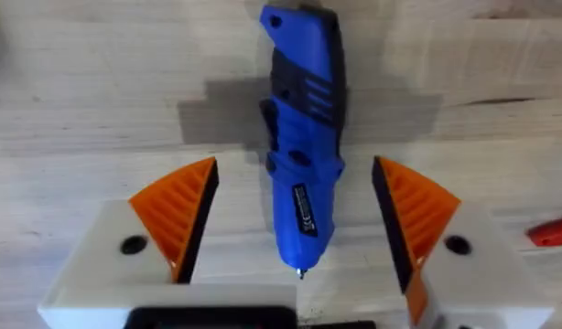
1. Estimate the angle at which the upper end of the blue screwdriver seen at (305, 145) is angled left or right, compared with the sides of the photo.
Right by 3 deg.
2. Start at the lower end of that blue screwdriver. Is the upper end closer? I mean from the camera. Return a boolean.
True
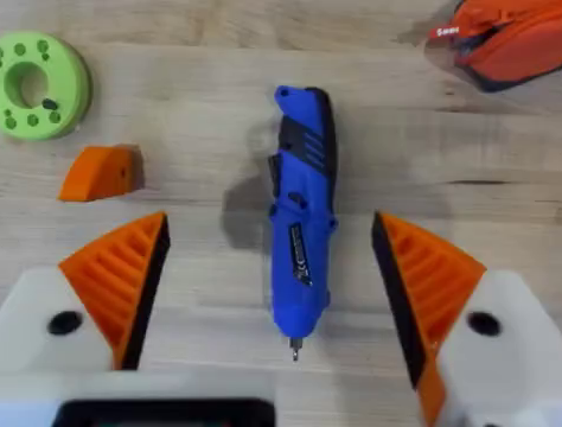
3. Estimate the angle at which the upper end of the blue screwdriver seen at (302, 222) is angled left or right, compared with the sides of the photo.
Right by 3 deg.
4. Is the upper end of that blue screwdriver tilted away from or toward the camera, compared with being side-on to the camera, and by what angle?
Toward the camera by 6 deg.
